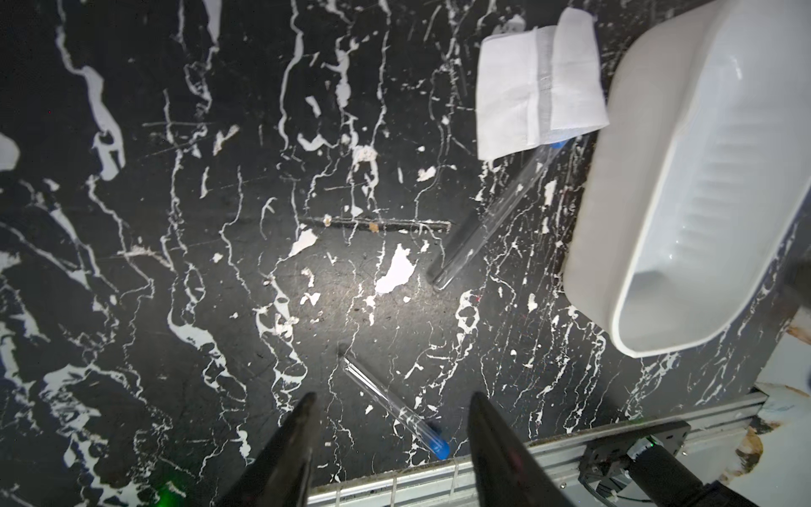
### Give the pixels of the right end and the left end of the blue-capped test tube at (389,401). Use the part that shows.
(448,455) and (336,353)

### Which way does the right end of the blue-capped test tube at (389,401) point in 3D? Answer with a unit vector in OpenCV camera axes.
x=0.55, y=0.70, z=0.45

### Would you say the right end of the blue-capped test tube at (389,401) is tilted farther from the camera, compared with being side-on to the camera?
Yep

